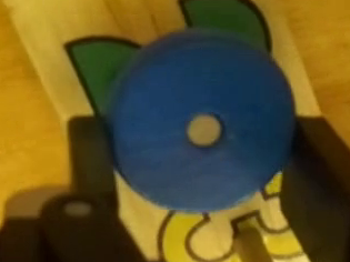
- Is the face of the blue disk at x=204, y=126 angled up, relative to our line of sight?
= no
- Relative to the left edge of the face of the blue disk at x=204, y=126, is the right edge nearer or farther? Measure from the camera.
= farther
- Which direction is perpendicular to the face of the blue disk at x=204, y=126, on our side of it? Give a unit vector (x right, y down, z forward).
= x=0.11, y=0.18, z=-0.98
